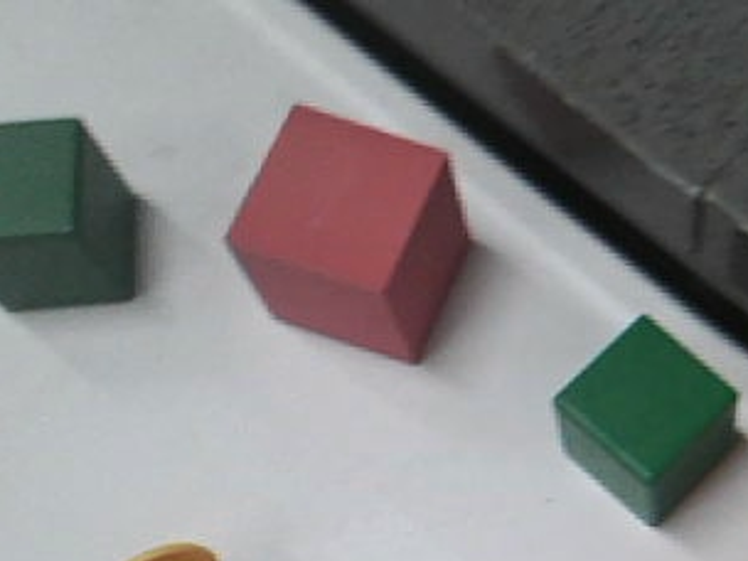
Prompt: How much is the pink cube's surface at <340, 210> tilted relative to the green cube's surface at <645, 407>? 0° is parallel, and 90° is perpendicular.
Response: 2 deg.

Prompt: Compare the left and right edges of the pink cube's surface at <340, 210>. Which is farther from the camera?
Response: Left.

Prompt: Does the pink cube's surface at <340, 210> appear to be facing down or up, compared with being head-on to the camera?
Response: Up.

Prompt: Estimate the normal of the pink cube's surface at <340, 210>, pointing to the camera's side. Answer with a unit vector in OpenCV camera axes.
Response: (-0.22, -0.46, -0.86)

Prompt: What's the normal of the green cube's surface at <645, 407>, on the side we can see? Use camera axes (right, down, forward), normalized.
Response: (-0.19, -0.49, -0.85)

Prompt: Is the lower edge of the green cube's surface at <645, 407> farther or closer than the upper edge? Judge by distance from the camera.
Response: Closer.

